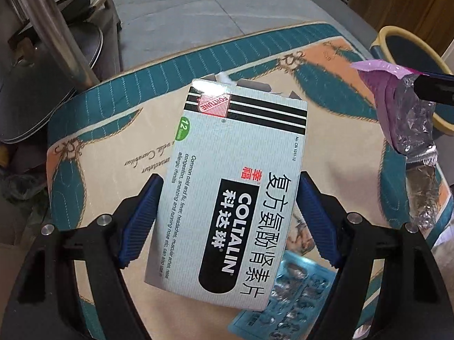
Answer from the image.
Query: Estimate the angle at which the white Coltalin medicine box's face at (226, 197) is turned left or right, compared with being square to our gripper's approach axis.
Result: 2° left
